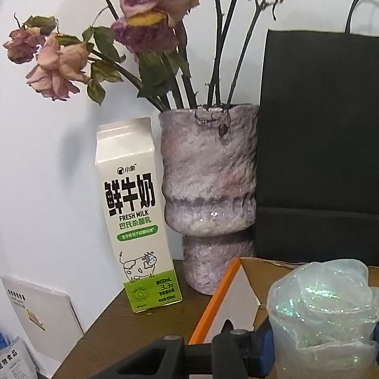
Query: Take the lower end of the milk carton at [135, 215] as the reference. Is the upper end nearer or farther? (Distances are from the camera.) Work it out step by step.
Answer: Ends: upper [123, 120]; lower [159, 307]
Axis, lower to upper (right, down, forward): x=-0.14, y=-0.97, z=-0.21
Result: nearer
